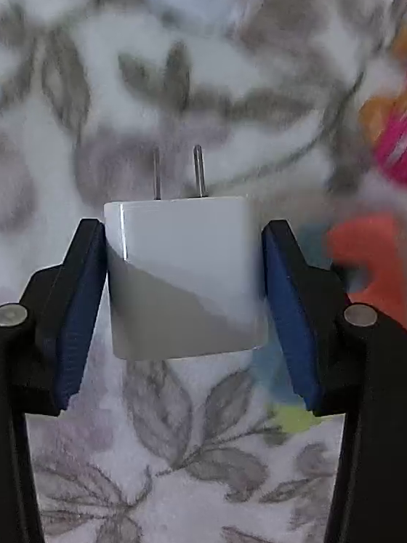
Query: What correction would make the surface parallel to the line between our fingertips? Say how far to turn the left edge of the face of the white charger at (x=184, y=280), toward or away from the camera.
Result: turn it away from the camera by 4 deg
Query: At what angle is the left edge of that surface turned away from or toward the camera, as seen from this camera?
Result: toward by 5 deg
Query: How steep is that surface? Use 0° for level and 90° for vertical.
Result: 11 deg
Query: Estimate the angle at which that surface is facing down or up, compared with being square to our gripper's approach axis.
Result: up by 21 deg
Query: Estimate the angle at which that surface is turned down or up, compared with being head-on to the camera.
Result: down by 16 deg
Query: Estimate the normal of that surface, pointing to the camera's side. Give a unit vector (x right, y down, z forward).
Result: [0.13, 0.25, -0.96]
